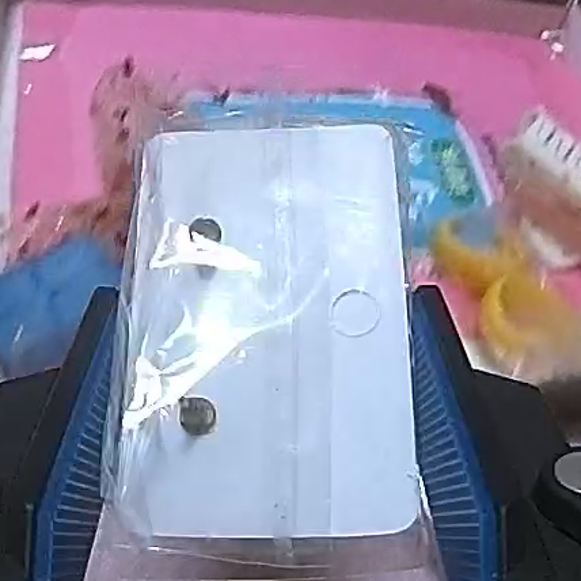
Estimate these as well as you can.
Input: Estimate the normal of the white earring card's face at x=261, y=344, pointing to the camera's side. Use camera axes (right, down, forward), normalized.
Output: (0.00, -0.46, -0.89)
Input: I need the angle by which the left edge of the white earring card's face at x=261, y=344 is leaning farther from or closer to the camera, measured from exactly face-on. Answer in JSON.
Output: {"direction": "farther", "degrees": 2}
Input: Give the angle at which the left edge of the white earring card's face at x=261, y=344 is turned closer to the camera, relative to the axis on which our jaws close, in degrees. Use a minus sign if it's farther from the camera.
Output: -3
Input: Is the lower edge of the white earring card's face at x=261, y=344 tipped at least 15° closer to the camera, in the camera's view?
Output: yes
